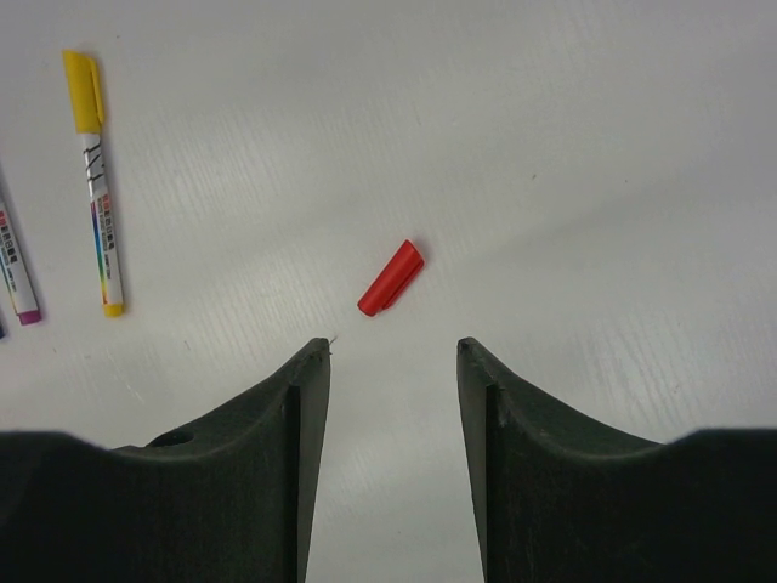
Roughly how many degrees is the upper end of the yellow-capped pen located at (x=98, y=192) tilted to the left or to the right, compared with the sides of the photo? 8 degrees to the left
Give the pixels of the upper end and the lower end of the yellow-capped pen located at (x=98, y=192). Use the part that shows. (x=78, y=52) and (x=116, y=316)
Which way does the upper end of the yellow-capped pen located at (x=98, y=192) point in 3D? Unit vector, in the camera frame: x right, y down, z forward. x=-0.06, y=-0.99, z=-0.13
